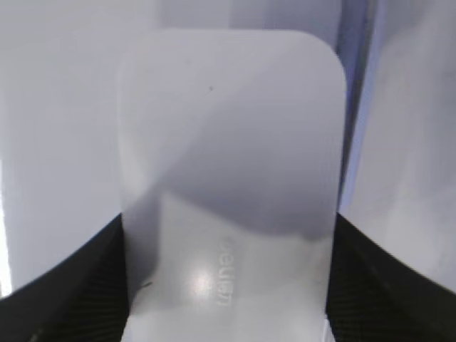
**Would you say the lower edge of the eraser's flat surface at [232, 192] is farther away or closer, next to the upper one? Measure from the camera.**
farther away

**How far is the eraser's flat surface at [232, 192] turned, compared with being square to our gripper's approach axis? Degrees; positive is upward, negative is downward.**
10

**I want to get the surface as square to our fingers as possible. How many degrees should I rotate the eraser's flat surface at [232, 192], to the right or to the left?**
turn it 1 degree right

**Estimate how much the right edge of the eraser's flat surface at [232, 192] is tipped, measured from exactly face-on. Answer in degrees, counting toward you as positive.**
-1

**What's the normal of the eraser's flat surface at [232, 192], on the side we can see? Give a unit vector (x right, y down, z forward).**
[0.00, 0.28, -0.96]

